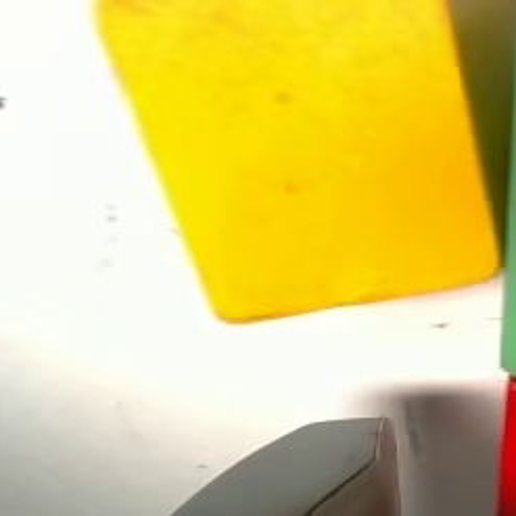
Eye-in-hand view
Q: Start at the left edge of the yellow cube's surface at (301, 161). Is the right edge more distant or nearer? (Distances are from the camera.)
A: Nearer
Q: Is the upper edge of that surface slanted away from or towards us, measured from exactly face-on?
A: Towards
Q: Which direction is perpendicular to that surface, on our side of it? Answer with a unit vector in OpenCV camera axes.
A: x=-0.35, y=0.40, z=-0.85
